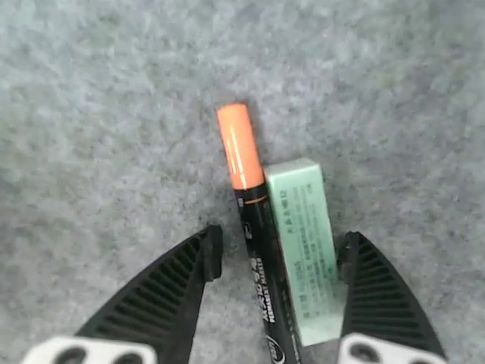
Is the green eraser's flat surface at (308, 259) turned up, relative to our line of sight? No
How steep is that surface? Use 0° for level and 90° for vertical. 3°
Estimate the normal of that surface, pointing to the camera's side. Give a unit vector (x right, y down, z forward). [0.06, 0.18, -0.98]
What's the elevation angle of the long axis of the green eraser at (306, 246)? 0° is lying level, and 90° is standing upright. 0°
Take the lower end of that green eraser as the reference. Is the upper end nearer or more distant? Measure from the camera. Nearer
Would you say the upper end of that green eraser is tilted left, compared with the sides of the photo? Yes
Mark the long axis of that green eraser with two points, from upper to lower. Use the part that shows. (290, 160) and (324, 343)
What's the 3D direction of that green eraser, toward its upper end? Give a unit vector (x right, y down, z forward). [-0.21, -0.96, -0.20]
